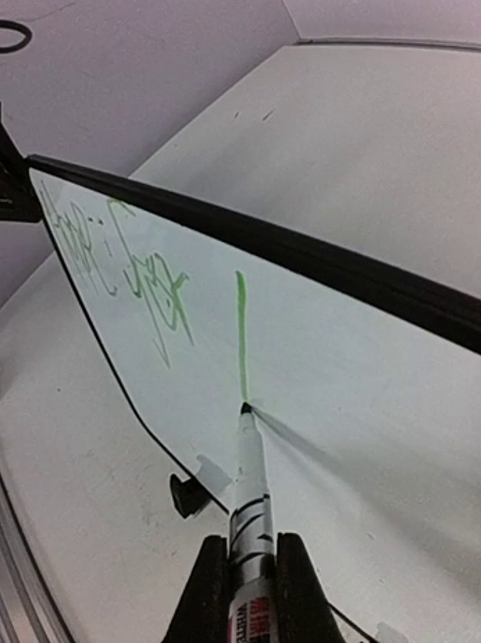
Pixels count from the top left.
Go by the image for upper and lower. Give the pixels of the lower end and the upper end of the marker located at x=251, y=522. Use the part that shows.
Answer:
x=252, y=642 and x=250, y=402
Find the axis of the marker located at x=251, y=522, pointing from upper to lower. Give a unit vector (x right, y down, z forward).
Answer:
[-0.02, 0.29, -0.96]
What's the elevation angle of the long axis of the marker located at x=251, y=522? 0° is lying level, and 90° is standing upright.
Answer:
31 degrees
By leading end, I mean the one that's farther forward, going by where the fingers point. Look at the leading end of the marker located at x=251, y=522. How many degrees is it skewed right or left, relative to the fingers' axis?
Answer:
1 degree left
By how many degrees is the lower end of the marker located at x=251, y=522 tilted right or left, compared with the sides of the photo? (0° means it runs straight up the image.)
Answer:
0 degrees
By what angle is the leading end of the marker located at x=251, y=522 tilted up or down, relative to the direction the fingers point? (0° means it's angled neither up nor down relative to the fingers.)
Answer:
11 degrees down
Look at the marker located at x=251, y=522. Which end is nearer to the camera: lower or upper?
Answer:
lower
